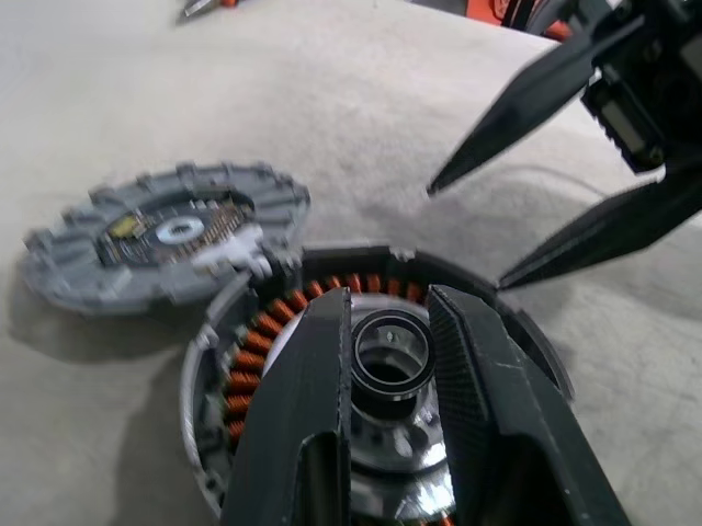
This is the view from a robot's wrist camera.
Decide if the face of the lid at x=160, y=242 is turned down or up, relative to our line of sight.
Up
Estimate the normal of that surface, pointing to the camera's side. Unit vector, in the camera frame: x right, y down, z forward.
x=-0.01, y=-0.75, z=-0.66
